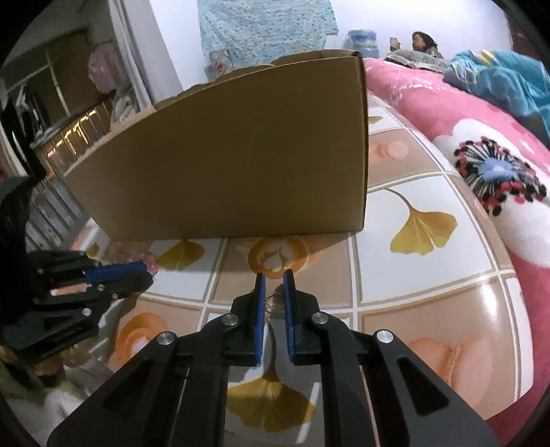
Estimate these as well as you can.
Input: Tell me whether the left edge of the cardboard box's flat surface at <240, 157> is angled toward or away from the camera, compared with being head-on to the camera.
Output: away
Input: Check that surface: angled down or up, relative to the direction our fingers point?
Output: down
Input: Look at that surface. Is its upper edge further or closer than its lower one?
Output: closer
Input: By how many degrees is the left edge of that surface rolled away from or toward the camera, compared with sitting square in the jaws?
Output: 8 deg away
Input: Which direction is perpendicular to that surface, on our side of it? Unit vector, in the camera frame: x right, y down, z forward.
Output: [-0.13, 0.77, -0.63]
